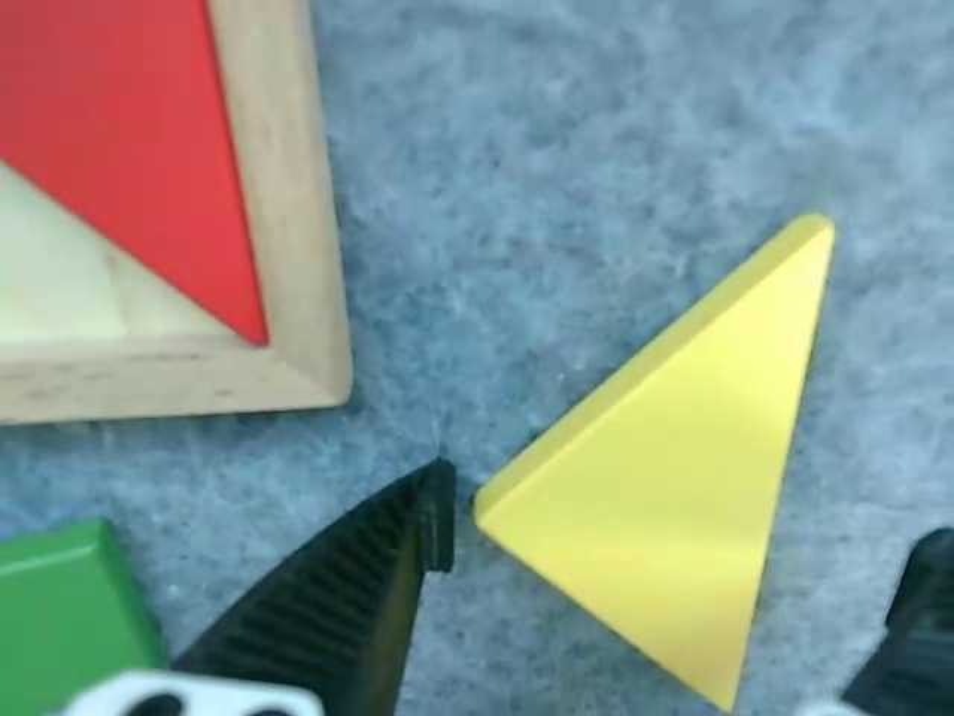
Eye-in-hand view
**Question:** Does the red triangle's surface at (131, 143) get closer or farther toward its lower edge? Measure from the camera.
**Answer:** farther

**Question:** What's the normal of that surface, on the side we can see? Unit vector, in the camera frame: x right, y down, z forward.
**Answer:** [0.06, 0.42, -0.91]

